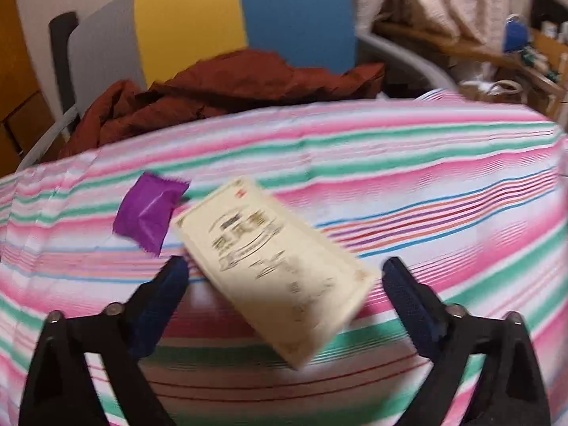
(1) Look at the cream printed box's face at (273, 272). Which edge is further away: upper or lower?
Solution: the upper edge
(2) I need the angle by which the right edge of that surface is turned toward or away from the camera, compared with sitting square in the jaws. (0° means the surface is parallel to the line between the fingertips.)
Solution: 6 degrees toward the camera
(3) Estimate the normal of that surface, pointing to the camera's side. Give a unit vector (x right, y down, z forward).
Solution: [-0.10, -0.62, -0.78]
